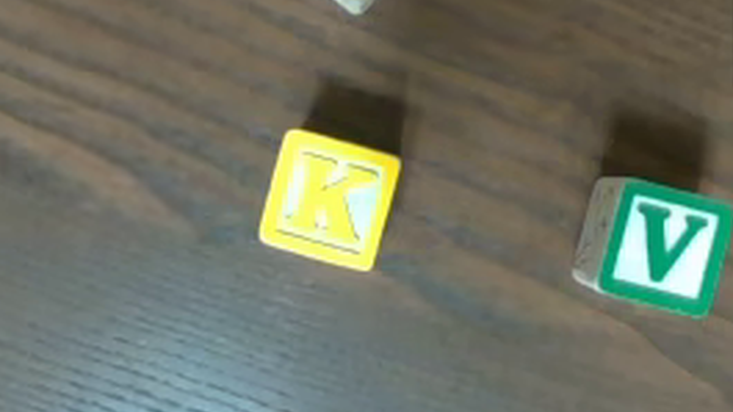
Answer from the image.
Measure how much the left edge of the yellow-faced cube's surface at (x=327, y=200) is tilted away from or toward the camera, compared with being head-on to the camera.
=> 3° away from the camera.
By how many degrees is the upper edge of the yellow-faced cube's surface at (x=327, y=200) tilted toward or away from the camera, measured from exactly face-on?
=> 2° toward the camera.
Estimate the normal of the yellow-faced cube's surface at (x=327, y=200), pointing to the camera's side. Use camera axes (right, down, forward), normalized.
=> [0.00, 0.04, -1.00]
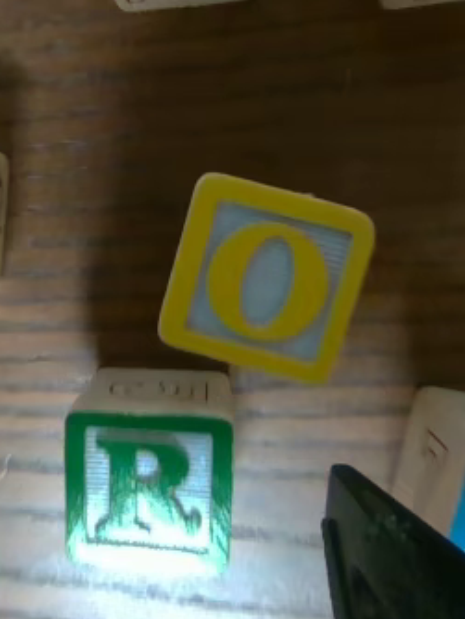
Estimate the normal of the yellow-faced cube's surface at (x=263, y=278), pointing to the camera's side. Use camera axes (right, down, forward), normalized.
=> [0.03, 0.14, -0.99]
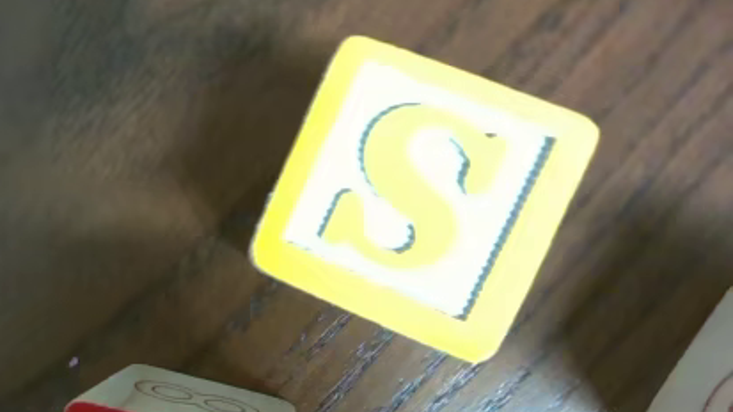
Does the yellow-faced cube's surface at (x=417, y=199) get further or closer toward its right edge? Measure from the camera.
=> Further.
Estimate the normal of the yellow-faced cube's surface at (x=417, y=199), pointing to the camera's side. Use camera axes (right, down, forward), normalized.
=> [0.13, -0.11, -0.99]
